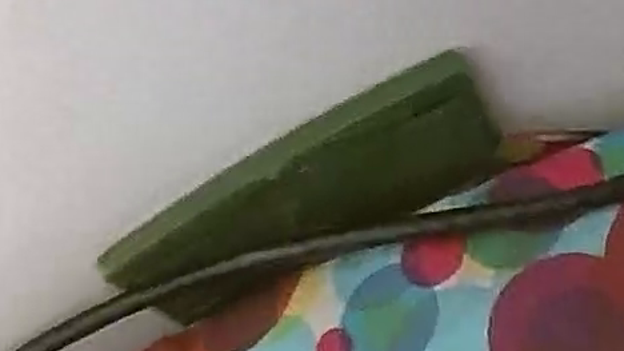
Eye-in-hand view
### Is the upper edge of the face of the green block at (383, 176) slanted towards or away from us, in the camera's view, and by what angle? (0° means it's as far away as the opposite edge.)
36° towards us

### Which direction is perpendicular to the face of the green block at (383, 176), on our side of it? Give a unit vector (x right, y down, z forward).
[0.00, 0.58, -0.82]

